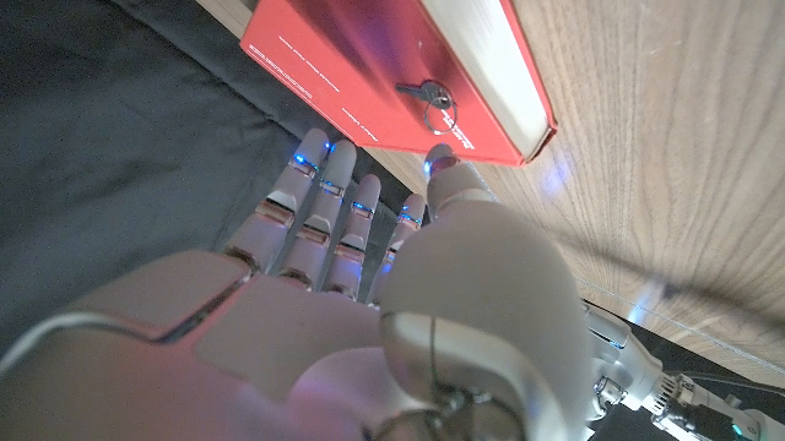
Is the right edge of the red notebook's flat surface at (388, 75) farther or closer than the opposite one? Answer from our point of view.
closer
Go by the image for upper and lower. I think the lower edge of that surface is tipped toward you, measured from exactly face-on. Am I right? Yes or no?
no
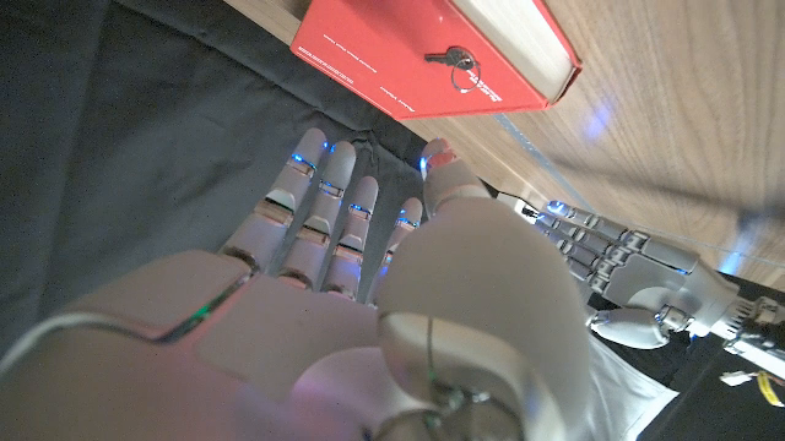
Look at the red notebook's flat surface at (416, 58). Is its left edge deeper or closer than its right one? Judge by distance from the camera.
deeper
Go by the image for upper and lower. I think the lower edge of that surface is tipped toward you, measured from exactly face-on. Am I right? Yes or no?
no
